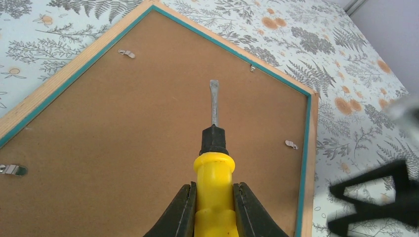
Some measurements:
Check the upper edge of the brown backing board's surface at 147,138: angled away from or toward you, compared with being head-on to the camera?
away from me
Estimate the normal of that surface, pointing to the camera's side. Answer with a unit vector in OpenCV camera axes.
[0.34, -0.47, -0.82]
